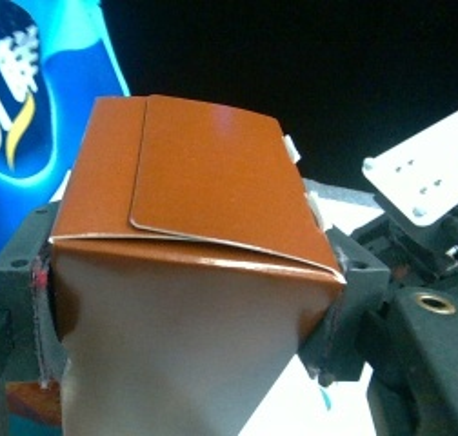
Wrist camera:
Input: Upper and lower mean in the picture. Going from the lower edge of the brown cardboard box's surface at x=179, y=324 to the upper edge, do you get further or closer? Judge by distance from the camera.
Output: Closer.
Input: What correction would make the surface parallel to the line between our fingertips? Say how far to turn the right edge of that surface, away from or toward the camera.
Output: Turn it 3 deg away from the camera.
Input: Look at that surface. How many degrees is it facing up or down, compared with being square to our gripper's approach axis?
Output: 18 deg down.
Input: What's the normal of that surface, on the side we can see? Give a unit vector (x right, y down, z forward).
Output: (0.14, 0.58, -0.80)
